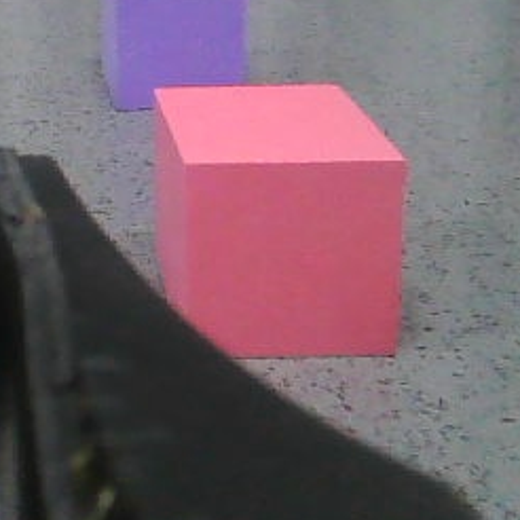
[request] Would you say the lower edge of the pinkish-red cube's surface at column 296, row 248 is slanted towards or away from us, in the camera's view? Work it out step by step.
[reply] Normal (right, down, forward): x=0.19, y=0.49, z=-0.85
Result: Away.
